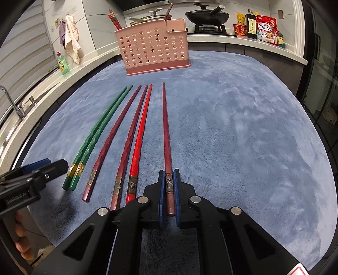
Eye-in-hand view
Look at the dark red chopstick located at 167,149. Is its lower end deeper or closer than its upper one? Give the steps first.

Ends: lower 171,216; upper 163,81
Axis, upper to lower (right, down, forward): (0.05, 0.73, -0.68)
Result: closer

